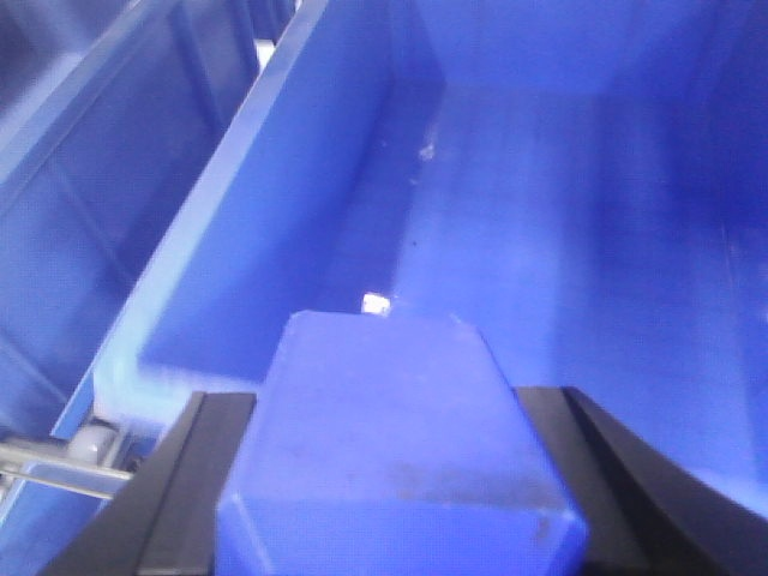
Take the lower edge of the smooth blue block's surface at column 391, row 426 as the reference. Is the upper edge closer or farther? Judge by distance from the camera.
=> farther
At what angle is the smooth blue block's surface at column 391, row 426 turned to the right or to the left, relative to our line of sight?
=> right by 3 degrees
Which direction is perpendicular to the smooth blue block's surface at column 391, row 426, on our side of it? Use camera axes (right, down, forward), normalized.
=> x=0.03, y=-0.93, z=-0.37
